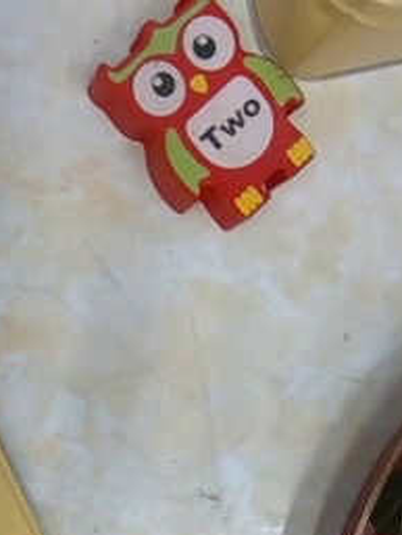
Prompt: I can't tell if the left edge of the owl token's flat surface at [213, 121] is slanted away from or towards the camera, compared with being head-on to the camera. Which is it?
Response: Towards.

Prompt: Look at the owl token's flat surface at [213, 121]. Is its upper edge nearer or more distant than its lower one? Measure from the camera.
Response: More distant.

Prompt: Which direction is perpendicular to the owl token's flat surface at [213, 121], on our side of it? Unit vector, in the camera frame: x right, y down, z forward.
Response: x=0.30, y=-0.16, z=-0.94

